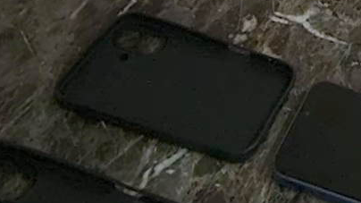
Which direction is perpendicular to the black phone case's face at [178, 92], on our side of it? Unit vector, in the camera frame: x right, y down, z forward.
x=-0.04, y=-0.64, z=-0.77
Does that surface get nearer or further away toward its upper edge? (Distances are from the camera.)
further away
